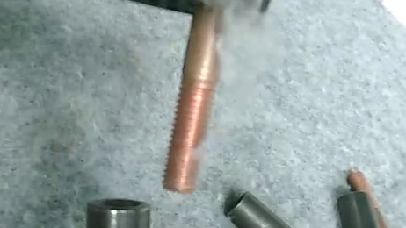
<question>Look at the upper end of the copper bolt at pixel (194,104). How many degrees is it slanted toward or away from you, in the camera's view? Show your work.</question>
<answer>Ends: upper (211,6); lower (179,192)
Axis, lower to upper (right, down, forward): [0.16, -0.98, 0.09]
Result: 6 degrees away</answer>
